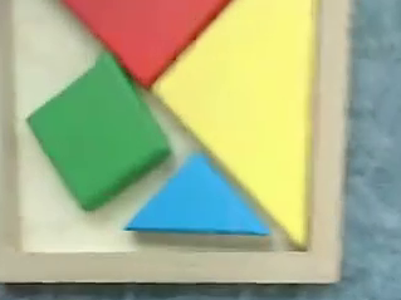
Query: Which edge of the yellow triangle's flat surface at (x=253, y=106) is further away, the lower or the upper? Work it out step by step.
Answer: Normal (right, down, forward): [-0.24, -0.14, -0.96]
Result: upper
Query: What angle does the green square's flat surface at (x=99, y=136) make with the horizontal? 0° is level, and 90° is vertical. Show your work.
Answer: Normal (right, down, forward): [-0.26, -0.16, -0.95]
Up: [-0.27, -0.16, -0.95]
Result: 0°
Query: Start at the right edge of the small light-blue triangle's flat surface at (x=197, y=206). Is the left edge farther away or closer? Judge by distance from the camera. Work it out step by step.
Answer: Normal (right, down, forward): [-0.26, -0.14, -0.96]
Result: farther away
